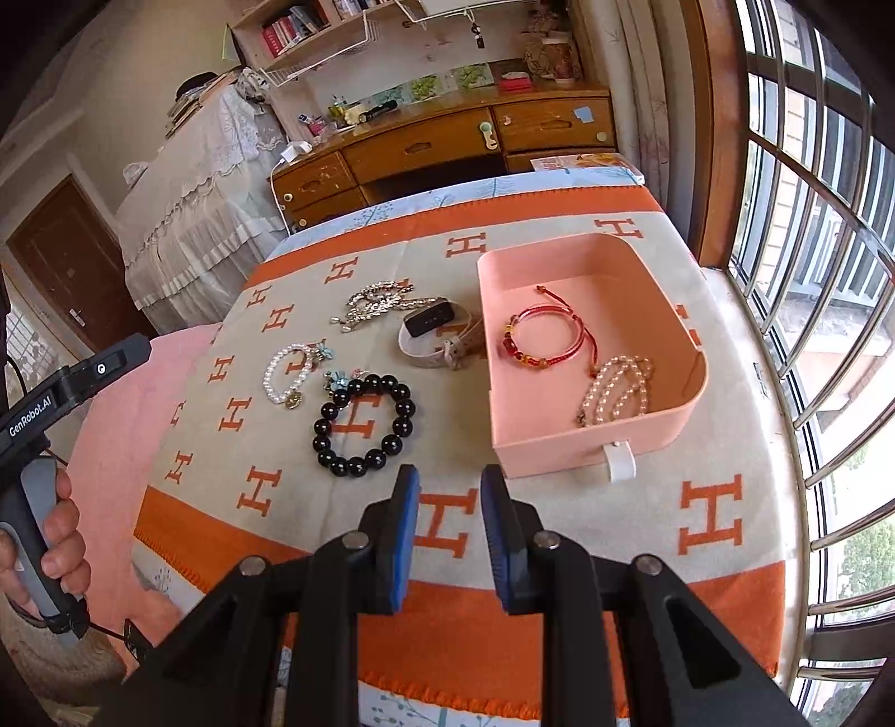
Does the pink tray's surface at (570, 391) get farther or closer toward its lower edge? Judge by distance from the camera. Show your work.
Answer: Normal (right, down, forward): (-0.31, -0.61, -0.73)
Result: Closer.
